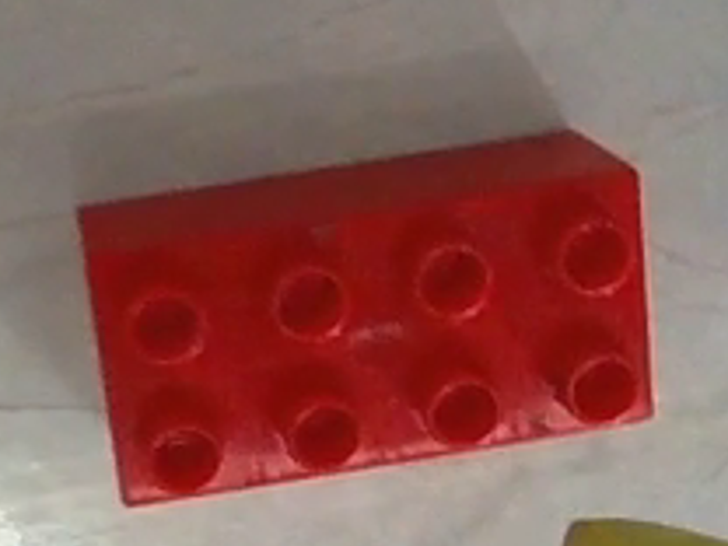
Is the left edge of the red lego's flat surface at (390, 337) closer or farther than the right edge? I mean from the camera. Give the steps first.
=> Normal (right, down, forward): (0.22, 0.28, -0.93)
Result: Closer
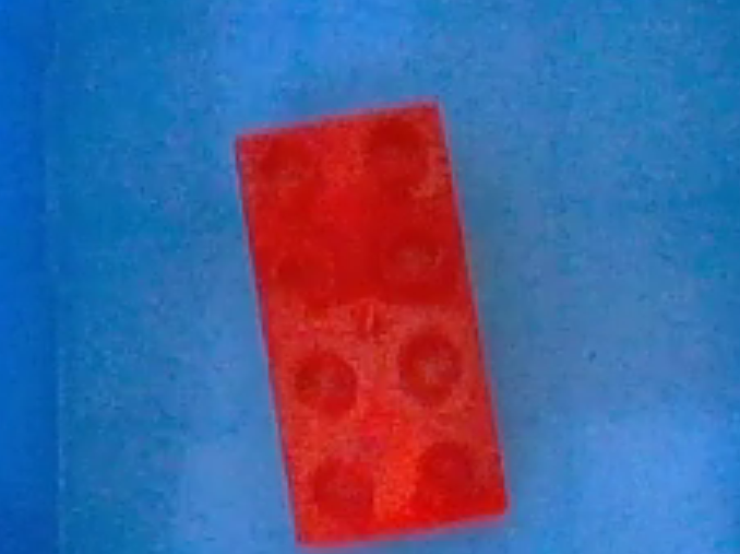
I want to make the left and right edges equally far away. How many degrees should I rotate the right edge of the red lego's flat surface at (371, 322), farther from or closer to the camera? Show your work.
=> Normal (right, down, forward): (-0.07, -0.18, -0.98)
Result: Turn it 4 degrees farther from the camera
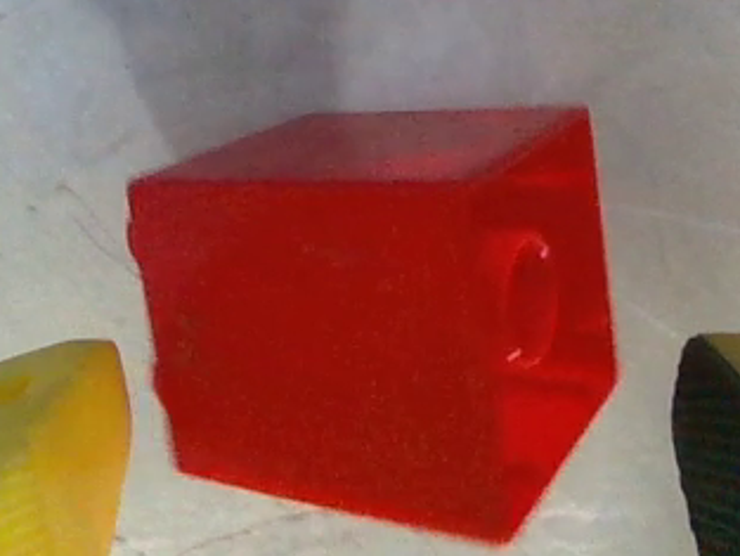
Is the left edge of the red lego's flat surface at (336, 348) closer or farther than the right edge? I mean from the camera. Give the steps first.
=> Normal (right, down, forward): (-0.40, 0.33, -0.85)
Result: Farther
